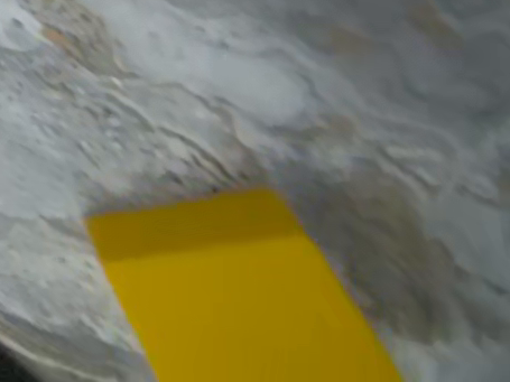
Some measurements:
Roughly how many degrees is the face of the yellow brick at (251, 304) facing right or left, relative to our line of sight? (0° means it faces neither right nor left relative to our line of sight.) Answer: 0 degrees.
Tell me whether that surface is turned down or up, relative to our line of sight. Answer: Up.
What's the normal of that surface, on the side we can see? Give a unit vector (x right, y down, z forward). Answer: [0.00, -0.24, -0.97]
